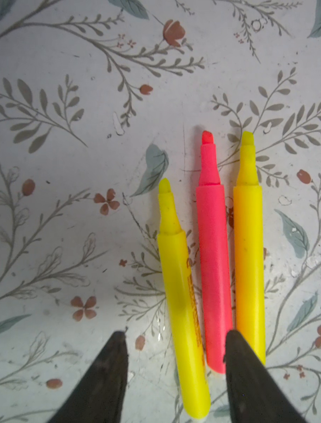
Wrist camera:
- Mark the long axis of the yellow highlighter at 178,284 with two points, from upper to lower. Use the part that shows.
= 162,179 and 198,419
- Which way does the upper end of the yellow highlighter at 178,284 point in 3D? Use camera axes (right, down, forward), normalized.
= x=-0.16, y=-0.98, z=-0.08
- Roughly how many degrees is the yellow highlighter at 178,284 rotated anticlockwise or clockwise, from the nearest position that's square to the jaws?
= Anticlockwise by 10°
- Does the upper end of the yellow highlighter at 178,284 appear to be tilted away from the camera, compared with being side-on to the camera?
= No
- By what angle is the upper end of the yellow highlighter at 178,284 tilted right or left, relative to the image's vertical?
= Left by 8°
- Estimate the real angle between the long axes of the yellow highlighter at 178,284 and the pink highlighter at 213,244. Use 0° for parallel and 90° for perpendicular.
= 5°
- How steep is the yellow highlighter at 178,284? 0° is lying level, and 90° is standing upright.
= 1°
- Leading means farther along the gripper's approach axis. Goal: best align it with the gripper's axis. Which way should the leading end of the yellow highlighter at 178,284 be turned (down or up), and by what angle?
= Turn it down by 68°
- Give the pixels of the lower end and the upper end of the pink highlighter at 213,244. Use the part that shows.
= 220,373 and 206,131
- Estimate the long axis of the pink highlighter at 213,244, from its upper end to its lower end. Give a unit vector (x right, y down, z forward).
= x=0.08, y=0.99, z=0.09
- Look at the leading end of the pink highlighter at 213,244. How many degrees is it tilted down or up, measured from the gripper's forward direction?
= Up by 68°
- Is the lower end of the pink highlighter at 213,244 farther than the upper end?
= Yes
